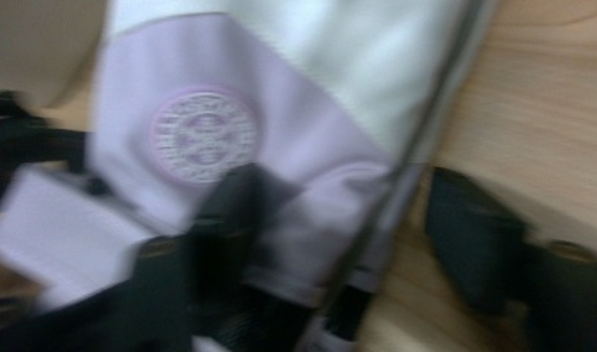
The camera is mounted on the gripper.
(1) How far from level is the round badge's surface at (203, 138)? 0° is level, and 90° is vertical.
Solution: 25 deg.
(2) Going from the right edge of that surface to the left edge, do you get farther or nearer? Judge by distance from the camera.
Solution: Farther.
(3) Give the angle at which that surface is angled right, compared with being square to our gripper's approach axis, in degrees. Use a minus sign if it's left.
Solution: -6
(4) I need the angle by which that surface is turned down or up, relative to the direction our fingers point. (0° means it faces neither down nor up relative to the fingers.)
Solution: Up by 18 deg.
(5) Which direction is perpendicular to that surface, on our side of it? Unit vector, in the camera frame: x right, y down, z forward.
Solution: (-0.13, 0.01, -0.99)
